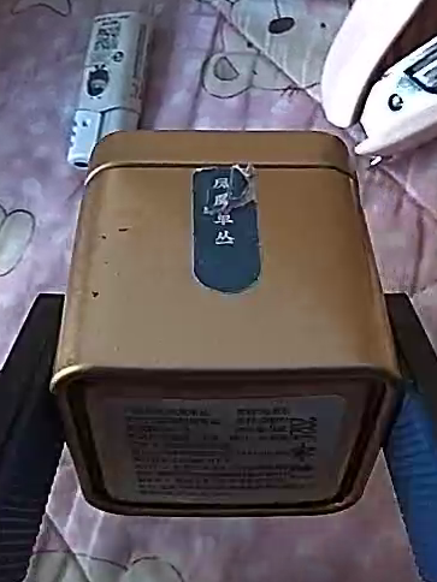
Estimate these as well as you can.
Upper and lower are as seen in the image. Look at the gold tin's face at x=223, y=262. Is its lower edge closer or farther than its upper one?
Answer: Closer
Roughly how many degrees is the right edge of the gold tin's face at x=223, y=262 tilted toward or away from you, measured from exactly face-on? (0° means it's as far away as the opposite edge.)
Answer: 0 deg
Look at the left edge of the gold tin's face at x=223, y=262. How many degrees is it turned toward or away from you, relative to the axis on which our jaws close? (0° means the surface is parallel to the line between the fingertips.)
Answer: 0 deg
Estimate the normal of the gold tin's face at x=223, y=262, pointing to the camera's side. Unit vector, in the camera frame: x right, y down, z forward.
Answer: x=0.00, y=-0.61, z=-0.79
